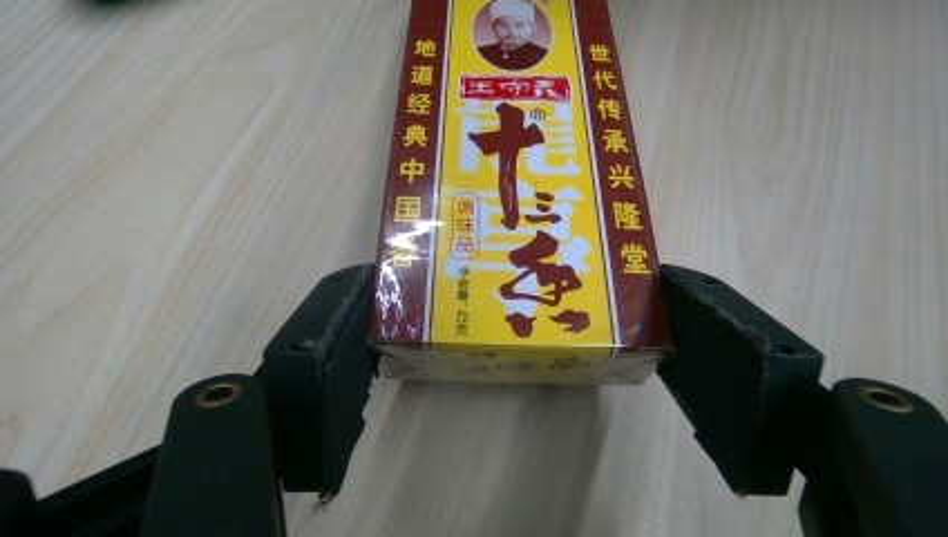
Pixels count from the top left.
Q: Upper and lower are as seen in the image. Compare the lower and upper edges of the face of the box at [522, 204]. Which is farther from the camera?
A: The upper edge
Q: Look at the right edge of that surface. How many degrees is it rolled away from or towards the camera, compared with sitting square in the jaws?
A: Away from the camera by 1 deg
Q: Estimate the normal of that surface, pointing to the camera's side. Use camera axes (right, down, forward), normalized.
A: (0.02, -0.47, -0.88)
